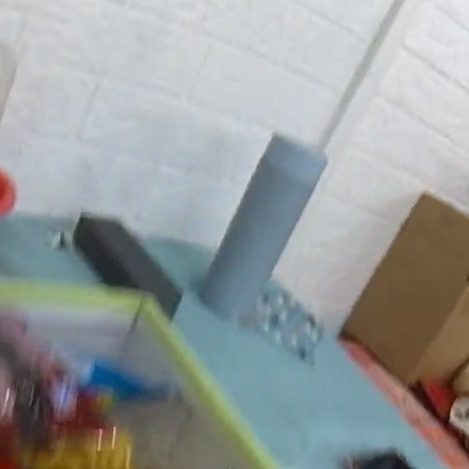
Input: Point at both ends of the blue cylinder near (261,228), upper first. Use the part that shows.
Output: (301,142) and (221,315)
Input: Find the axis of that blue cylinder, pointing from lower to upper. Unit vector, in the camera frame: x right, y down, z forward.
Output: (0.39, -0.88, -0.25)
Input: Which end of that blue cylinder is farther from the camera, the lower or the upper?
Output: Lower
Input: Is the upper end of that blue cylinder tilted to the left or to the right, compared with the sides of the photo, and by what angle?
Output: 25° right
